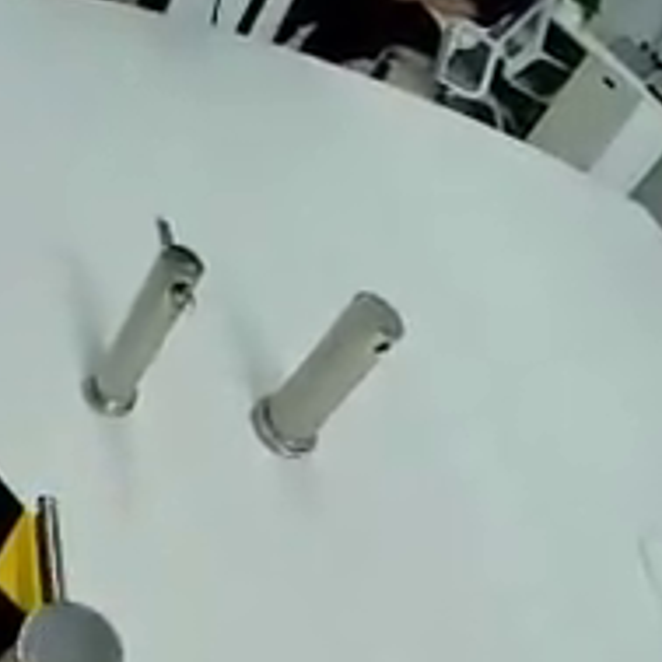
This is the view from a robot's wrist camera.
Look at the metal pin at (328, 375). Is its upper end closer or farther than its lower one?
closer
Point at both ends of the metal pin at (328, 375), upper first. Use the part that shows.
(388, 303) and (266, 445)
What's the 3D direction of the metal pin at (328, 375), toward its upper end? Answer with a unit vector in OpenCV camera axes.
(0.54, -0.65, -0.53)
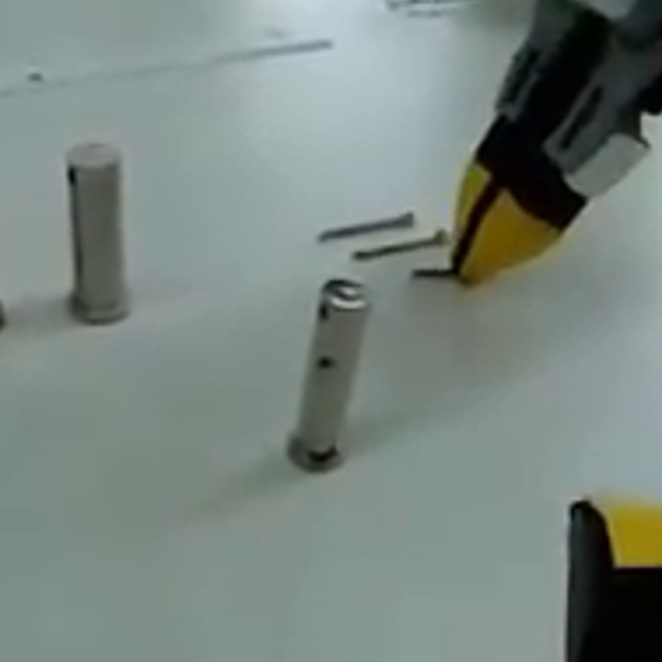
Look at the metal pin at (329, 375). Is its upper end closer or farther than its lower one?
closer
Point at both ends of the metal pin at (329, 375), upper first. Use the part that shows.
(349, 280) and (308, 470)
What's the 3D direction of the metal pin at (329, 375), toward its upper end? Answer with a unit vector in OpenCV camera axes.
(0.15, -0.78, -0.60)
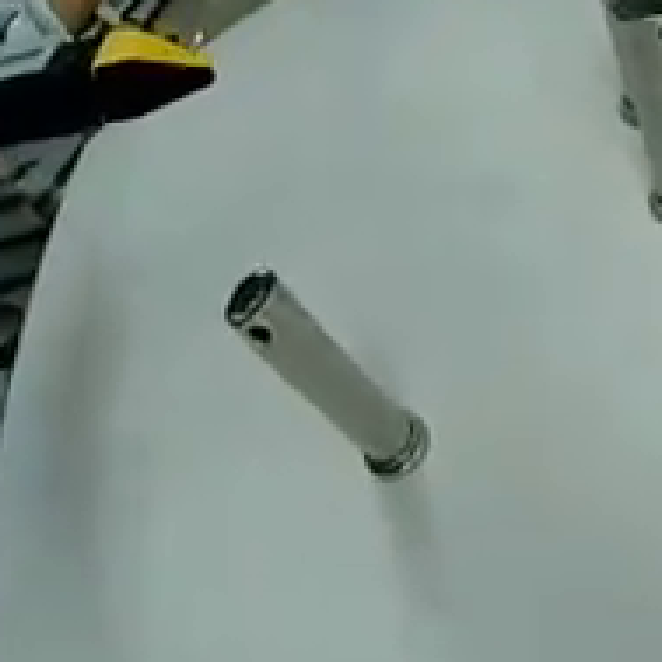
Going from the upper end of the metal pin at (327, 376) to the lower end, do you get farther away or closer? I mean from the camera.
farther away
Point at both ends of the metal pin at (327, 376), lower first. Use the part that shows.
(418, 465) and (242, 284)
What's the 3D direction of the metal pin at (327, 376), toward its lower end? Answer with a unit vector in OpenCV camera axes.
(0.52, 0.55, 0.65)
